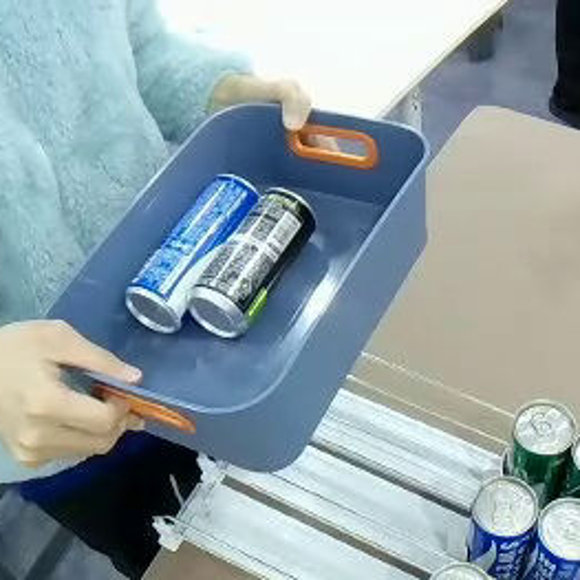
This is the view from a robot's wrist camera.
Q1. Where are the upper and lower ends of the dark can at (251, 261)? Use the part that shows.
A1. (299, 196) and (205, 328)

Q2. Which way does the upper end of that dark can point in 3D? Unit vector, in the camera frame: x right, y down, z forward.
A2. (0.47, -0.72, 0.52)

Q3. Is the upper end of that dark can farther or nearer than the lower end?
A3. Farther

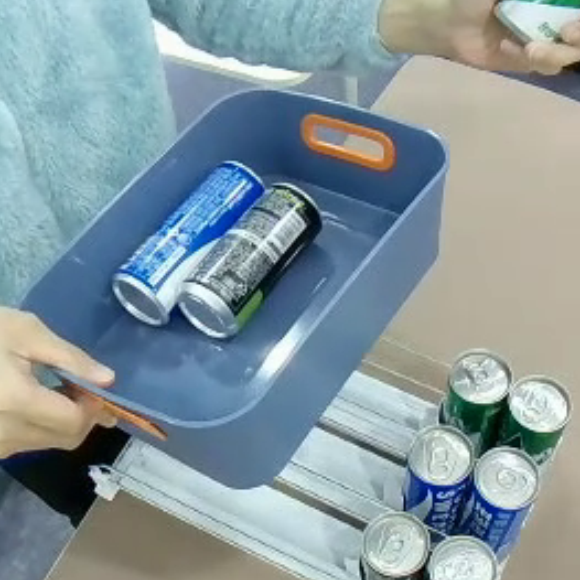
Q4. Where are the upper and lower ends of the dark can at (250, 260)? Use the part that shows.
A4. (307, 195) and (194, 325)

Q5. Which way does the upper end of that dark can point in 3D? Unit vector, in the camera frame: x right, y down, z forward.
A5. (0.57, -0.69, 0.44)

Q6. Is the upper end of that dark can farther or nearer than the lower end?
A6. Farther

